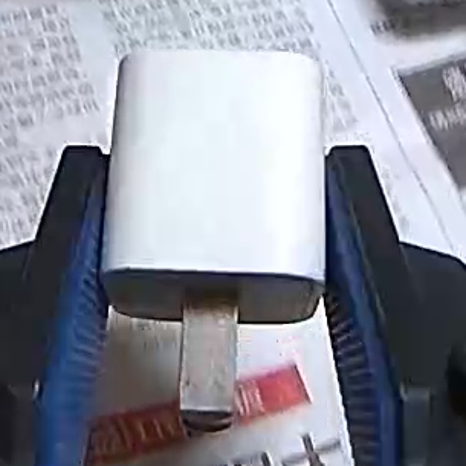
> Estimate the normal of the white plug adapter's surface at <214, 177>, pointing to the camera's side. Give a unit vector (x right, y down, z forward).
x=-0.04, y=-0.26, z=-0.96
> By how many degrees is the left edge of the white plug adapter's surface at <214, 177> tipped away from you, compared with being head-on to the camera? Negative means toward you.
3
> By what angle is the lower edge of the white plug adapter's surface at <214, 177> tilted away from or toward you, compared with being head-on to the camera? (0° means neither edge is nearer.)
19° toward.
